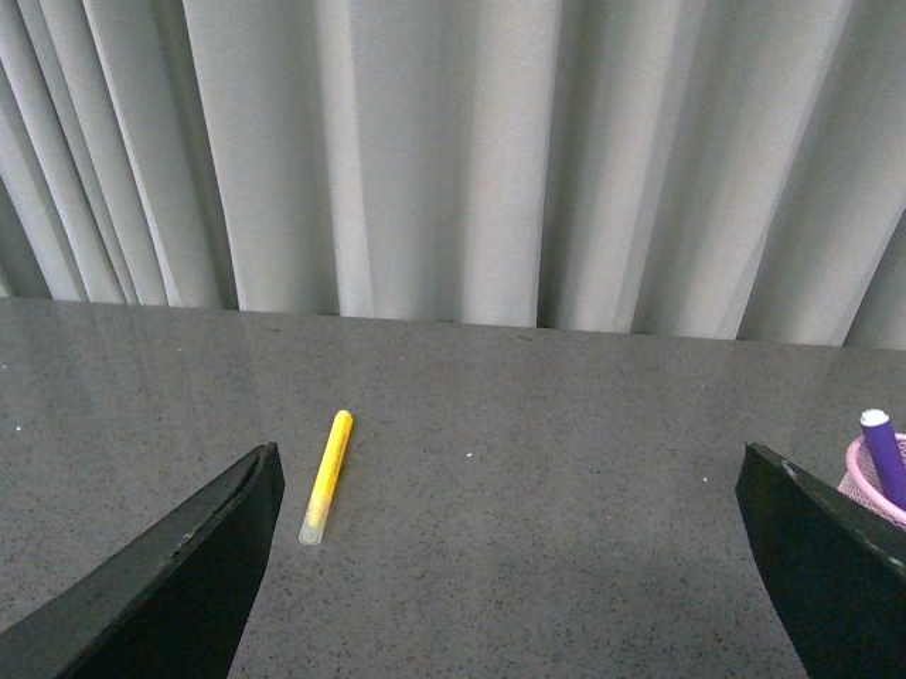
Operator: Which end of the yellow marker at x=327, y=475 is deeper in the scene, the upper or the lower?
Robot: Upper.
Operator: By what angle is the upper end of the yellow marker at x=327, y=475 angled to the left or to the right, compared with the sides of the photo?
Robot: Right by 16 degrees.
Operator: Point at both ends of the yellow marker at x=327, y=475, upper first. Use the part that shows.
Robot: x=346, y=411 and x=308, y=544
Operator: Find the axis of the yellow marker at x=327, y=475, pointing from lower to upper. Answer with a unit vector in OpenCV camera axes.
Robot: [0.03, -0.55, 0.84]
